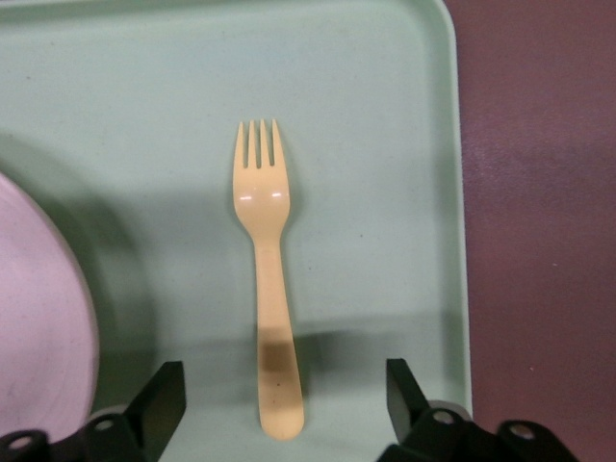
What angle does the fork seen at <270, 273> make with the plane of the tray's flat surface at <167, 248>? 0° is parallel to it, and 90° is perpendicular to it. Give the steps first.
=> Ends: upper <257, 120>; lower <284, 440>
Axis, lower to upper (right, down, forward): (-0.07, -0.99, -0.08)
Other normal: (-0.01, 0.10, -0.99)
Result: 1 degree
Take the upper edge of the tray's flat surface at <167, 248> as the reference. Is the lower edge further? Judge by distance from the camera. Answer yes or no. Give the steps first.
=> Normal (right, down, forward): (-0.01, 0.10, -0.99)
Result: Yes
